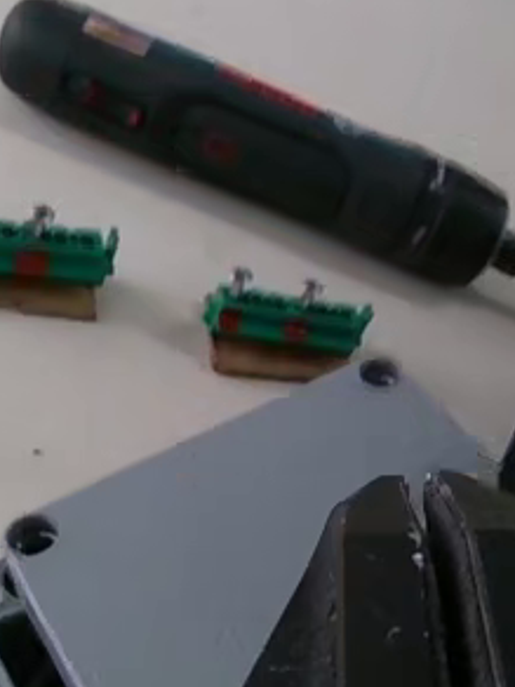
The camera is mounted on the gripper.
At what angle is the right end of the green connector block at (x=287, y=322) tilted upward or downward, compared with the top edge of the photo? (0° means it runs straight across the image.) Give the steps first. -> Ends: right (x=370, y=333); left (x=204, y=310)
Result: Down by 8 degrees
